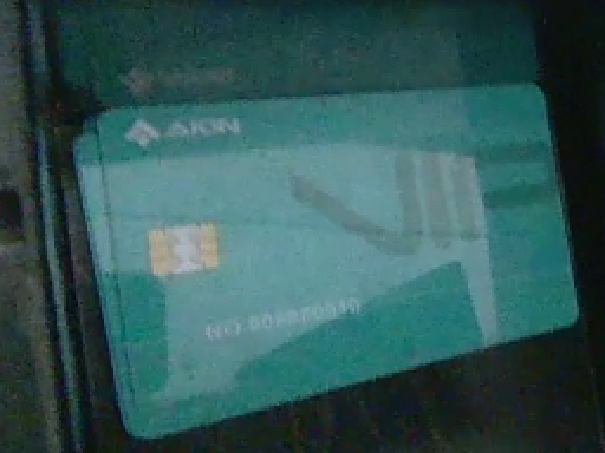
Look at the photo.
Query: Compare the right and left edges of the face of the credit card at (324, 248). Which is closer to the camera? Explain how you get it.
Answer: Normal (right, down, forward): x=0.17, y=-0.06, z=-0.98
Result: Left.
